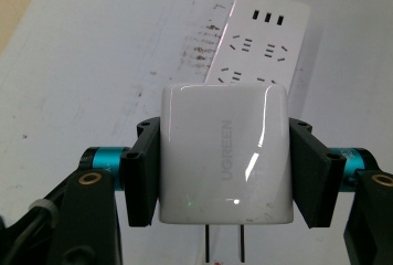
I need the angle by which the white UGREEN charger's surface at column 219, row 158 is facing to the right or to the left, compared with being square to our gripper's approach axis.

4 degrees left.

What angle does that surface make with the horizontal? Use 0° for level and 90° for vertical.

4 degrees.

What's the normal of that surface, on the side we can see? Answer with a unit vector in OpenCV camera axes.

(-0.07, -0.19, -0.98)

